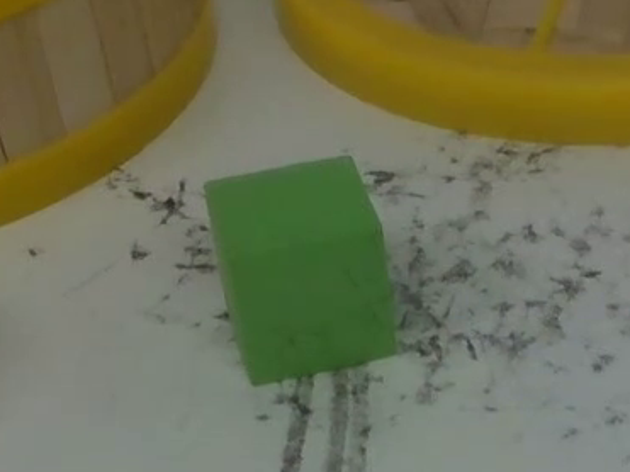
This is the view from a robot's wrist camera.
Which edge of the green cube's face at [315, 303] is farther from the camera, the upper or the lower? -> Lower.
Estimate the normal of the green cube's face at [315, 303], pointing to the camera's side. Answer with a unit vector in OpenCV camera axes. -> (0.13, 0.44, -0.89)
